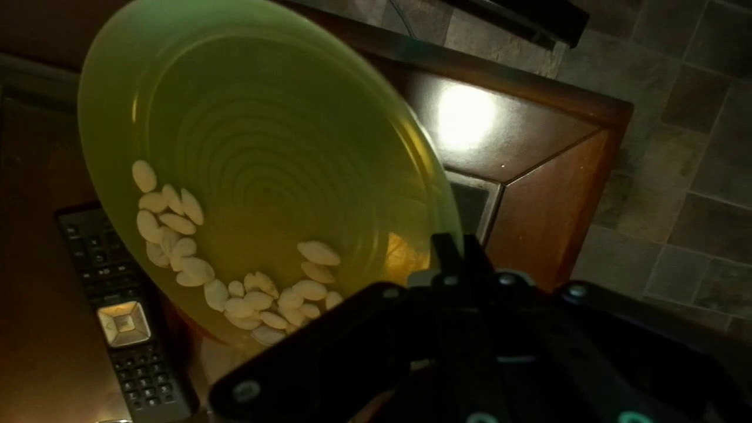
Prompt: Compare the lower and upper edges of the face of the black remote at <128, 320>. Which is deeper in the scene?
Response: The lower edge

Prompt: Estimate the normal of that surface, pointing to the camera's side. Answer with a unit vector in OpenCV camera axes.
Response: (0.09, 0.21, -0.97)

